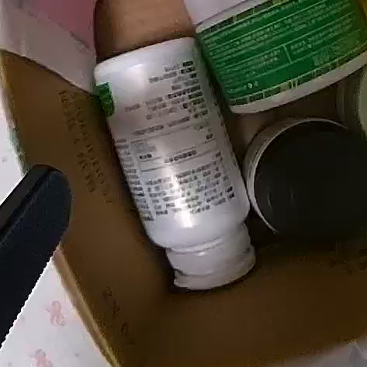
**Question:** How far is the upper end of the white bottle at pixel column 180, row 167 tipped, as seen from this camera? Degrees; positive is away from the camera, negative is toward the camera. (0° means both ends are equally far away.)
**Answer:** -13

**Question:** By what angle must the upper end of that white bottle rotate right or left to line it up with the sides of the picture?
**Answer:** turn it 16° right

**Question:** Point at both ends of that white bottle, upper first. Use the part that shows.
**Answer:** column 147, row 45 and column 219, row 287

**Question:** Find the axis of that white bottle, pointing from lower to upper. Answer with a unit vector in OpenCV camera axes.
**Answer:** [-0.27, -0.93, -0.24]

